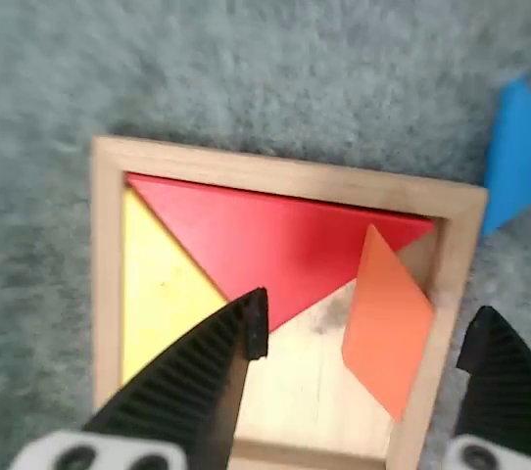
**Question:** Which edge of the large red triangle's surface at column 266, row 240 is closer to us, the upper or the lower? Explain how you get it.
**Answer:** Normal (right, down, forward): (-0.14, 0.29, -0.95)
Result: the upper edge

